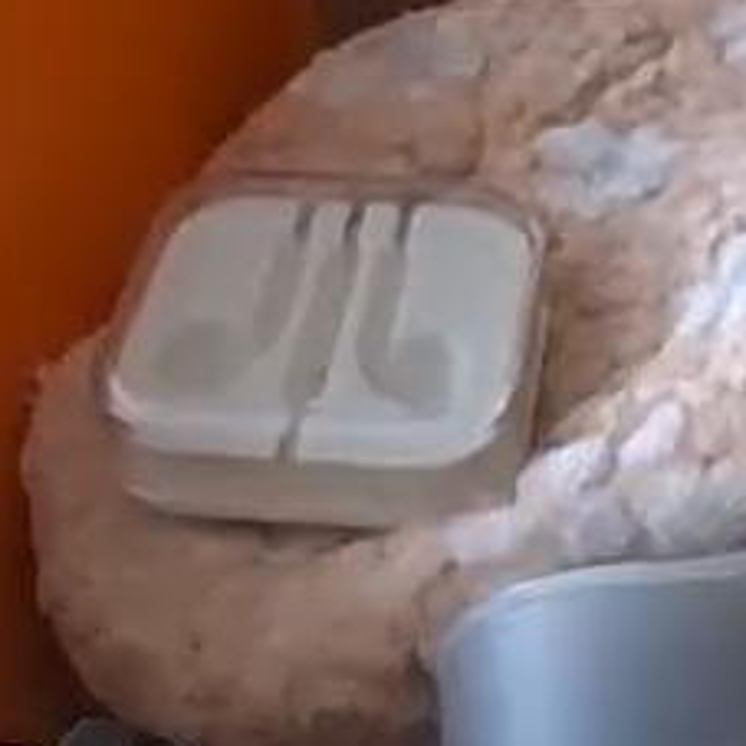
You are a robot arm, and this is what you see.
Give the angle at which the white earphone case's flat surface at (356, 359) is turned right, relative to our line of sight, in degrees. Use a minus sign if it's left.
-7
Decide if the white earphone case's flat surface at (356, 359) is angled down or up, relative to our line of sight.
Up.
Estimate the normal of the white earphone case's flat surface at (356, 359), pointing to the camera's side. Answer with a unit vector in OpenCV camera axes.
x=-0.08, y=-0.74, z=-0.66
